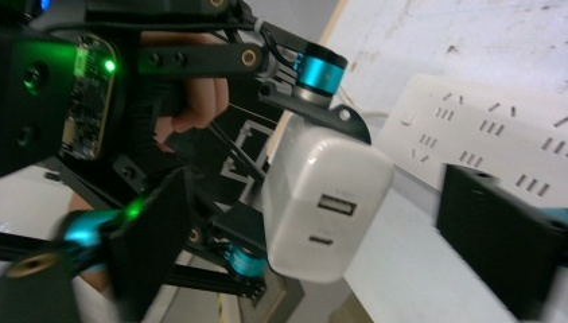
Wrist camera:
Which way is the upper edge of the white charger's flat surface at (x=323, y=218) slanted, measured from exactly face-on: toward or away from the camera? Toward the camera.
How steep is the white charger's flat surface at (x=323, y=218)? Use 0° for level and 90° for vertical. 75°.
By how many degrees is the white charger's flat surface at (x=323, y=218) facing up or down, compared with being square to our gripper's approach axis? Down by 1°.
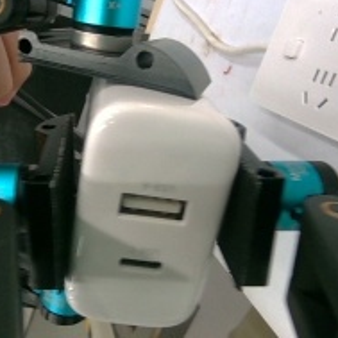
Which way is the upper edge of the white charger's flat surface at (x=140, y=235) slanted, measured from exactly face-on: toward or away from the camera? Toward the camera.
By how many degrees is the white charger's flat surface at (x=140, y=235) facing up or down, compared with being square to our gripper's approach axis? Down by 2°.
